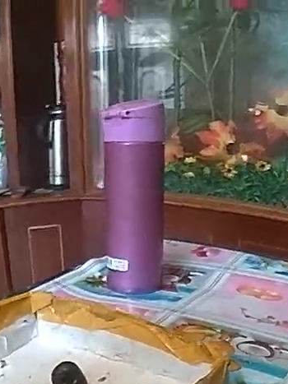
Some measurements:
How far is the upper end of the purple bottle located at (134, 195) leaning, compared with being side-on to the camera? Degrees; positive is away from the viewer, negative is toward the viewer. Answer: -6
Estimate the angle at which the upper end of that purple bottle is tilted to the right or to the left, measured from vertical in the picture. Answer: left by 1°
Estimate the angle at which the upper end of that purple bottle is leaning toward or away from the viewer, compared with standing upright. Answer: away by 1°
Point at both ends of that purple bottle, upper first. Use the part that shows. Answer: (132, 100) and (135, 293)
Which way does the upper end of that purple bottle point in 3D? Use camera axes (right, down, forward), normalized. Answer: x=0.00, y=-1.00, z=-0.10
